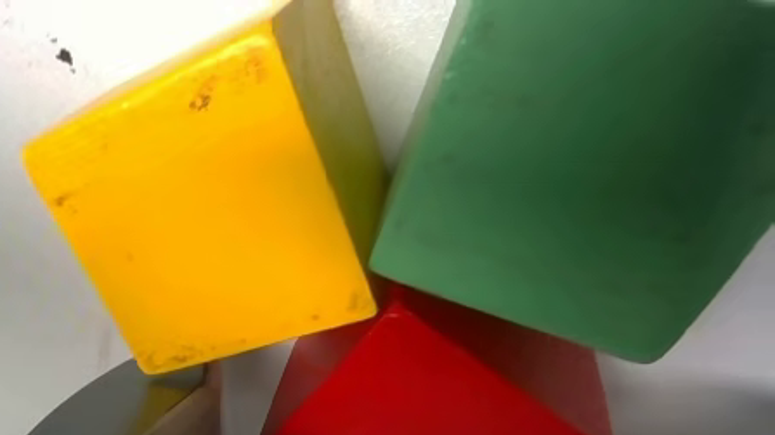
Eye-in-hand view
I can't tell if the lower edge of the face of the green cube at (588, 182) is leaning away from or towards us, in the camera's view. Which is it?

away

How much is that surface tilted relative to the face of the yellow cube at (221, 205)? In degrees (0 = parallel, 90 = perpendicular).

2 deg

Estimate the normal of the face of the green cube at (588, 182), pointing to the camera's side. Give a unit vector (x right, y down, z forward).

[-0.10, 0.35, -0.93]

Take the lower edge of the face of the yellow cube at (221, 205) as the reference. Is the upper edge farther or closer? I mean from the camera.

closer

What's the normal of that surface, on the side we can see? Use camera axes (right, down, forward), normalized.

[-0.06, 0.36, -0.93]

